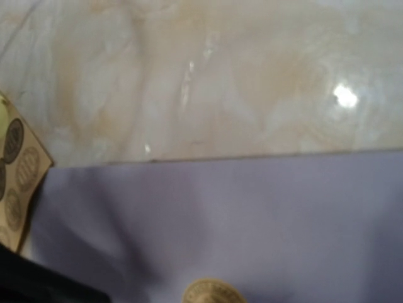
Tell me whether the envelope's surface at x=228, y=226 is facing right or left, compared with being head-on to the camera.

left

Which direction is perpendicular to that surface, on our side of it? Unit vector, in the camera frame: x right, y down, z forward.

x=-0.53, y=-0.09, z=-0.84

